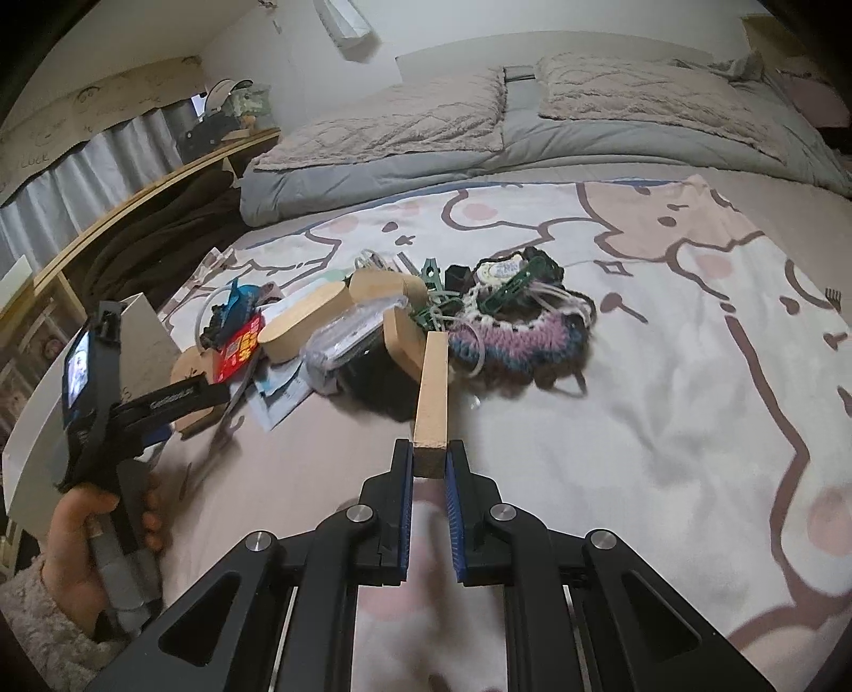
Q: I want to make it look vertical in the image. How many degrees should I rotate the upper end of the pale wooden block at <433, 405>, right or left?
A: turn it 4° left
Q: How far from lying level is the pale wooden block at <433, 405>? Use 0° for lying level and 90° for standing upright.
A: 9°
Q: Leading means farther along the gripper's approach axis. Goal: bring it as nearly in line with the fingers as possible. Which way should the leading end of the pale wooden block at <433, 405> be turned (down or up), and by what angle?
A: turn it 20° down
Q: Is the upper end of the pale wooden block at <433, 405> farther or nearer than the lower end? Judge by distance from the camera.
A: farther
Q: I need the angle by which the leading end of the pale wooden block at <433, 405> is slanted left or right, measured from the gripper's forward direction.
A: 4° right
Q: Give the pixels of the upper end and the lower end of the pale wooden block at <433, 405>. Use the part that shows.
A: <438, 331> and <427, 477>
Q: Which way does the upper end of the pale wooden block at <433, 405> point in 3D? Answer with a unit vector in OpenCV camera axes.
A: x=0.06, y=-0.52, z=0.85
